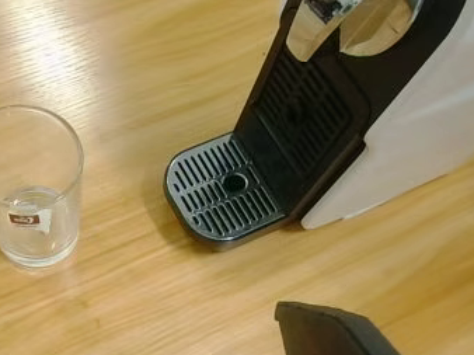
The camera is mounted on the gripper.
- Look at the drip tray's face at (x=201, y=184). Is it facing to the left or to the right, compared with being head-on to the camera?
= to the right
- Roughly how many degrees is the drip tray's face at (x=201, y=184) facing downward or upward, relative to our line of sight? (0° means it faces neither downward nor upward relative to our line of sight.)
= 37° upward
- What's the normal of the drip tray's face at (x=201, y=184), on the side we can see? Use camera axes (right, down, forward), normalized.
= x=0.33, y=-0.58, z=-0.74
